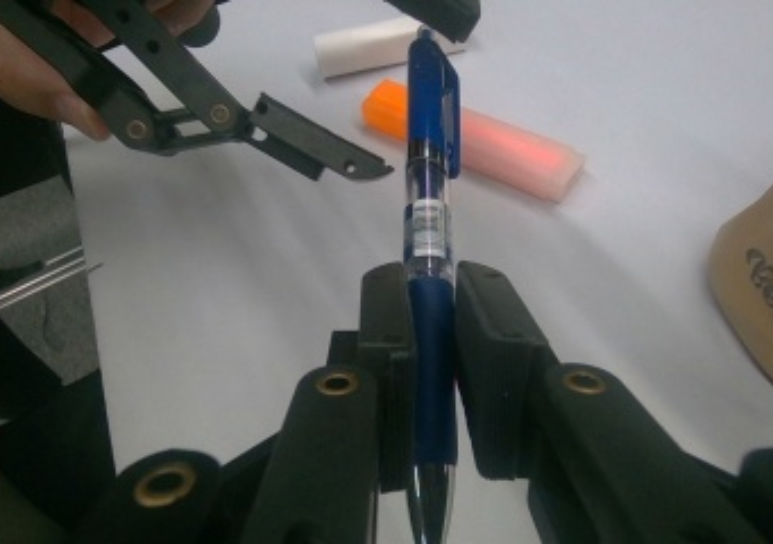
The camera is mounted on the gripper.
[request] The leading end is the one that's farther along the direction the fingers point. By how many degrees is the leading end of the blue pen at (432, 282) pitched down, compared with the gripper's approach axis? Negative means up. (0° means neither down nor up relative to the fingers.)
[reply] -47
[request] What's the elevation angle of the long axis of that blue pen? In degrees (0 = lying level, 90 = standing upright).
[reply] 9°
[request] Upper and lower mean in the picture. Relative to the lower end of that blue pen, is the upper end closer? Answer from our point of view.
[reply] no
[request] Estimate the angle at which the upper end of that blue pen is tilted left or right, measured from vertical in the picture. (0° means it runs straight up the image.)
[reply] 1° left
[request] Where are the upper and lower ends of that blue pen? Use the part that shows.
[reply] (428, 27) and (435, 543)
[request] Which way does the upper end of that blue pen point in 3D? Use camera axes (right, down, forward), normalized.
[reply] [0.03, -0.90, 0.43]
